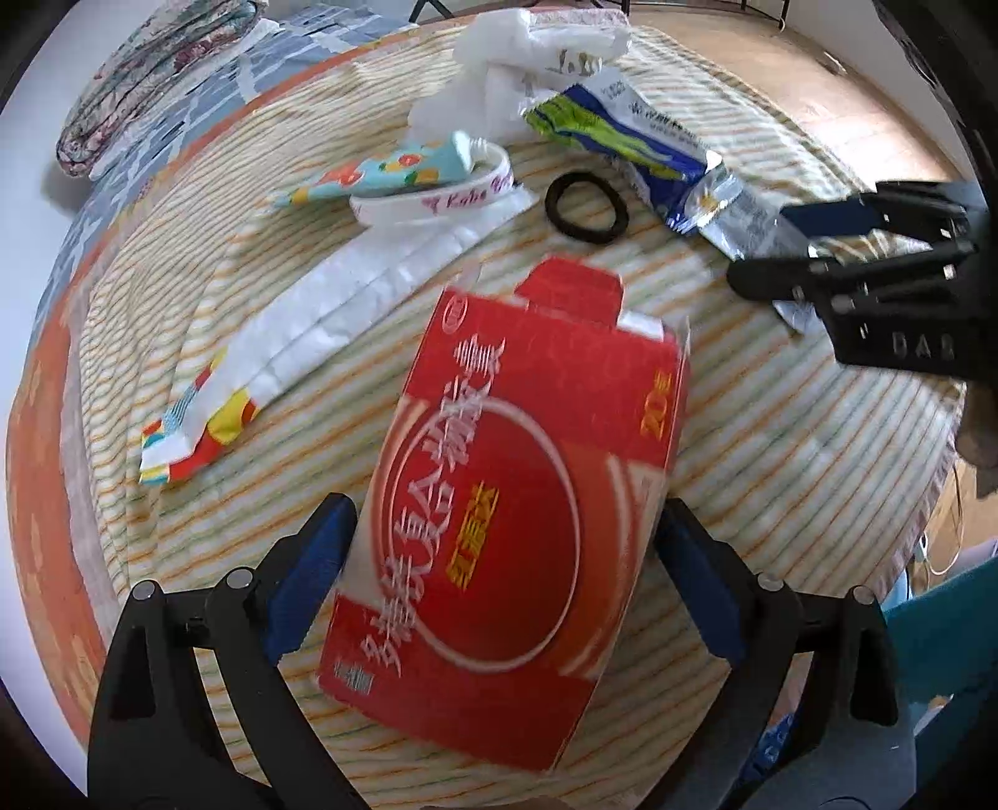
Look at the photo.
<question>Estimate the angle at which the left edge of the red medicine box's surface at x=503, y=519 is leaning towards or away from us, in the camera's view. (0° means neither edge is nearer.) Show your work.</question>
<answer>Normal (right, down, forward): [-0.09, -0.24, -0.97]
Result: away by 4°</answer>
